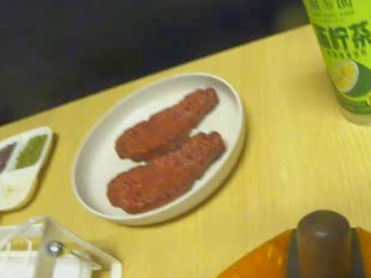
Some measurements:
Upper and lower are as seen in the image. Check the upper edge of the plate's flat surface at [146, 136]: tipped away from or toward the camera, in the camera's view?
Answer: away
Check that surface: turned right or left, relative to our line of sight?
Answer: left
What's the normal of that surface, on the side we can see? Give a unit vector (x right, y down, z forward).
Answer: x=-0.48, y=-0.62, z=-0.62
